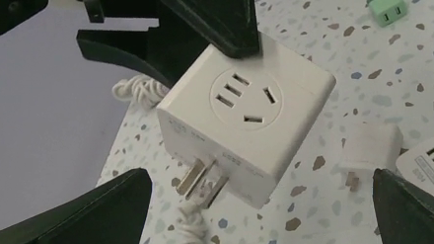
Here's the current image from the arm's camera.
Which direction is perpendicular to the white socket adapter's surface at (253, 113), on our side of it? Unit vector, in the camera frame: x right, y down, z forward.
(0.03, -0.38, -0.92)
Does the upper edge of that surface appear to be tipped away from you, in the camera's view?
Yes
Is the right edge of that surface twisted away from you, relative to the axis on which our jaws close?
Yes
